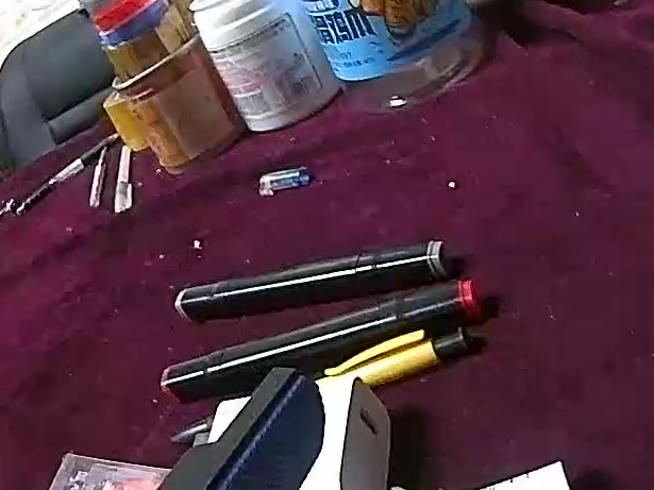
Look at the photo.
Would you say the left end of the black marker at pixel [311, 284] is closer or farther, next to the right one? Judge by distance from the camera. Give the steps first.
Ends: left [175, 309]; right [449, 258]
Axis, right to left (right, down, forward): (-0.84, 0.18, 0.52)
Result: Farther.
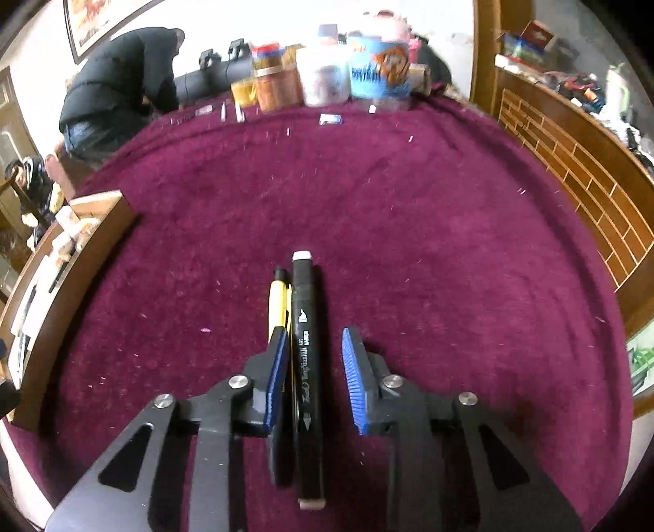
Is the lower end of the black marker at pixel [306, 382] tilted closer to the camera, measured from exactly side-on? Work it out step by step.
Ends: lower [312, 509]; upper [302, 251]
Axis, upper to lower (right, down, forward): (0.08, 0.78, -0.61)
Result: Yep.
